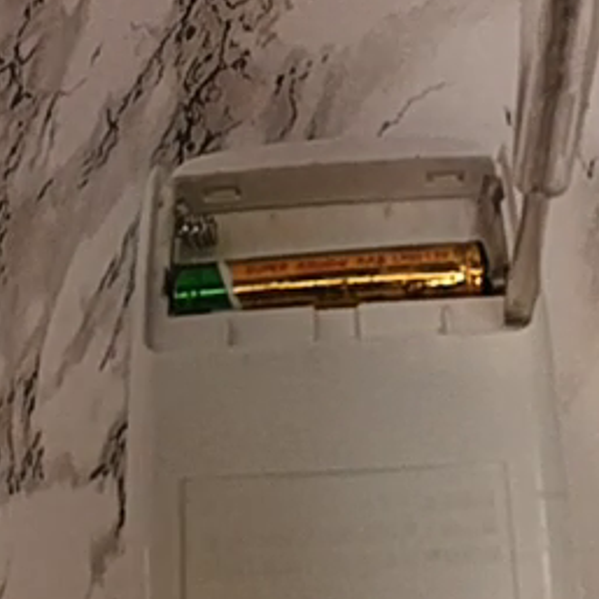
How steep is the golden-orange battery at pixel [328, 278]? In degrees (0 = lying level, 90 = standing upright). 16°
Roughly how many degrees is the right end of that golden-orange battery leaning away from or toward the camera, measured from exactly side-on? toward by 1°
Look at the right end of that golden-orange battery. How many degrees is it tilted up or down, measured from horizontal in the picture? up by 5°
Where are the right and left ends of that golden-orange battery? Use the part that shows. [486, 268] and [169, 293]
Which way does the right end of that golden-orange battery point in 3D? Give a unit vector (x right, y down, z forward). x=1.00, y=-0.08, z=-0.05
